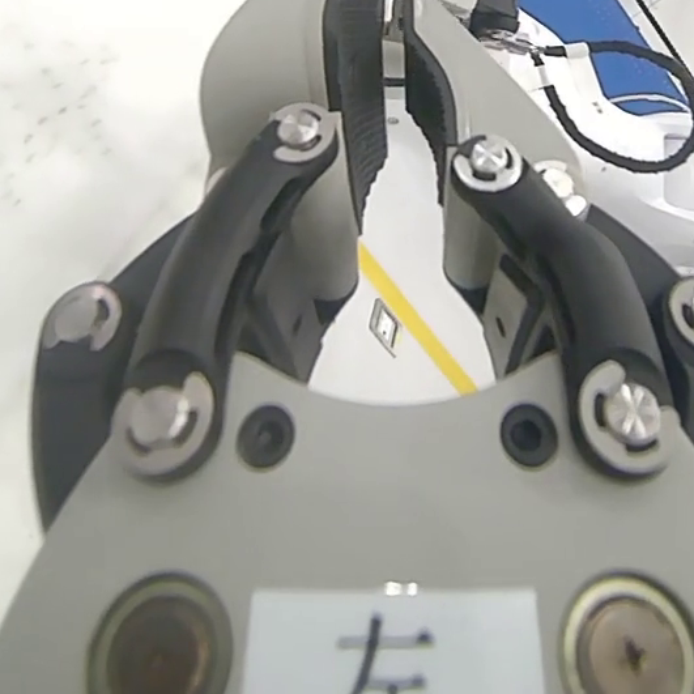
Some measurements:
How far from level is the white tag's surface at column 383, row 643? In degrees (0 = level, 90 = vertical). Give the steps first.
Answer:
Normal (right, down, forward): [-0.11, -0.36, -0.93]
Up: [0.79, -0.32, -0.52]
Result: 59°.
